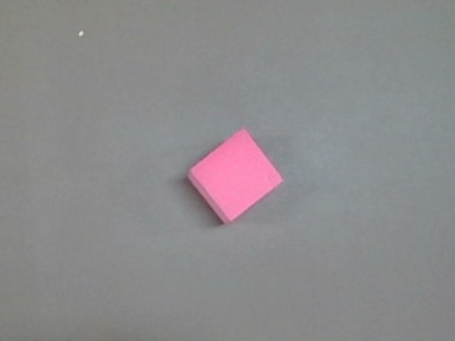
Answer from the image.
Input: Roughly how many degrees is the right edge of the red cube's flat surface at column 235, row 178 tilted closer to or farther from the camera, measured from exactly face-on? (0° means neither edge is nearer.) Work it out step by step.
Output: Normal (right, down, forward): [0.08, -0.11, -0.99]
Result: farther from the camera by 5°
